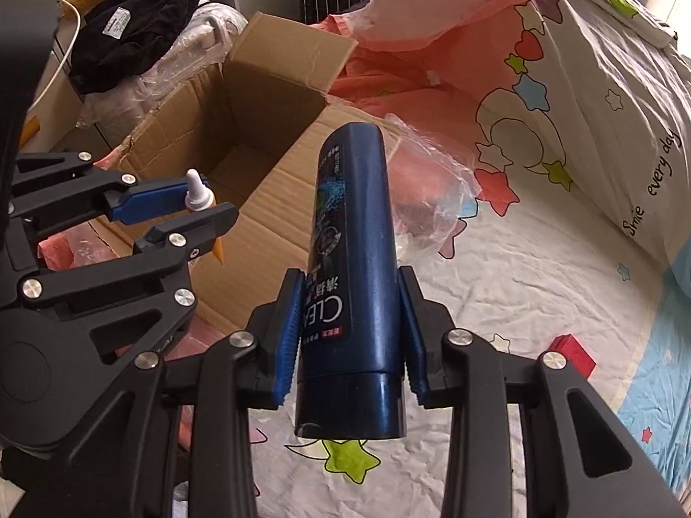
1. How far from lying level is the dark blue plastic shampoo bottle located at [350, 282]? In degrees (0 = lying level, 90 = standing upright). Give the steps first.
Ends: upper [354, 123]; lower [345, 440]
Axis, lower to upper (right, down, forward): [0.03, -0.85, 0.52]
Up: [0.02, -0.35, -0.93]
Result: 11°
